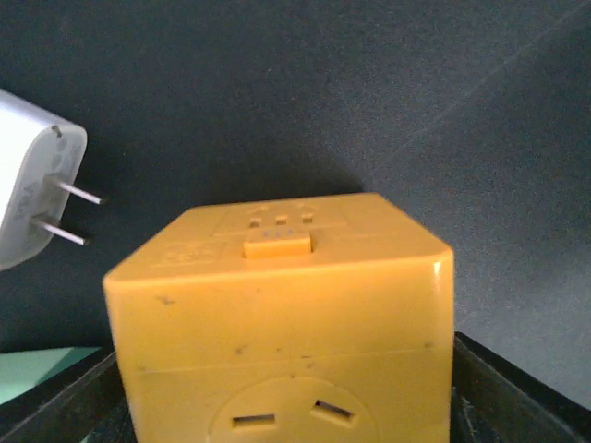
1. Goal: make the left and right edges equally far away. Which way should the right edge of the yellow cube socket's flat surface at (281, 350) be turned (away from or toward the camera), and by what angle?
Turn it away from the camera by 2°
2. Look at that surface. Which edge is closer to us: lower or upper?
Upper
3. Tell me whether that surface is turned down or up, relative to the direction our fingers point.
Up
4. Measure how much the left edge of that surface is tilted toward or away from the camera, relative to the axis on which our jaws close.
Toward by 1°
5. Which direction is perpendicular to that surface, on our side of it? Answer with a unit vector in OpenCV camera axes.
[0.00, 0.21, -0.98]
